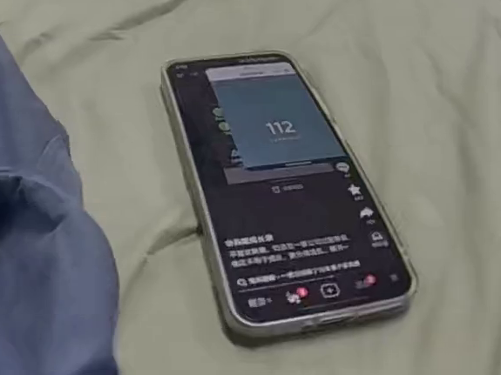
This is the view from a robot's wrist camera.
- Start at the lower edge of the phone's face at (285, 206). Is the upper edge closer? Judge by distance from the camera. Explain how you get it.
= Normal (right, down, forward): [0.16, -0.67, -0.73]
Result: nope
